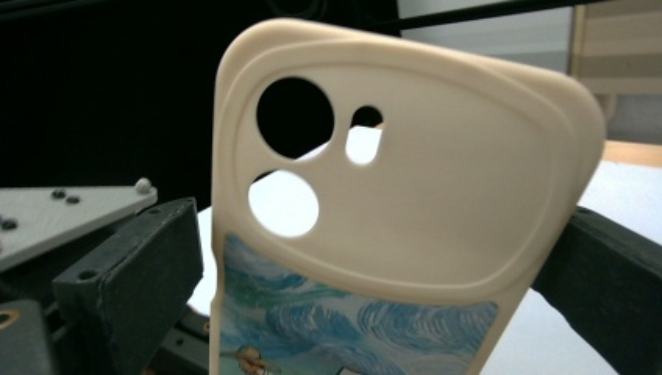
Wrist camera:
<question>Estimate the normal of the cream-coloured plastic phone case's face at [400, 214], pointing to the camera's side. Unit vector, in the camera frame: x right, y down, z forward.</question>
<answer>(-0.16, 0.27, -0.95)</answer>
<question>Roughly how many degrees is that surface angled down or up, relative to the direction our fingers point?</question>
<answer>up by 2 degrees</answer>
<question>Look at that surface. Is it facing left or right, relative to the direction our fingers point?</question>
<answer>left</answer>
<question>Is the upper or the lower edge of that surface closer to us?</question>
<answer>upper</answer>
